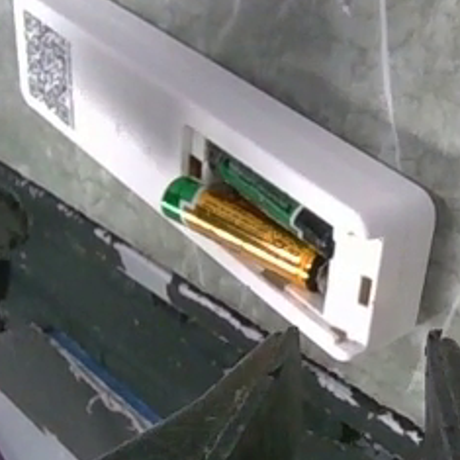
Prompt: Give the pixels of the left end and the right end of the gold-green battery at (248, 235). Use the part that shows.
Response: (167, 187) and (327, 280)

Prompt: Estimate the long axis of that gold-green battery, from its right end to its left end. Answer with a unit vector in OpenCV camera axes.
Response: x=-0.71, y=-0.42, z=0.56

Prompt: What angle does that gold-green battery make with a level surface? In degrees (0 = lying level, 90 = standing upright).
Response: 11 degrees

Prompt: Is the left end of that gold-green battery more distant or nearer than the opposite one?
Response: More distant

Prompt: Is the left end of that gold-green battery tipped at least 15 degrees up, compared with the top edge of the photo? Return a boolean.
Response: True

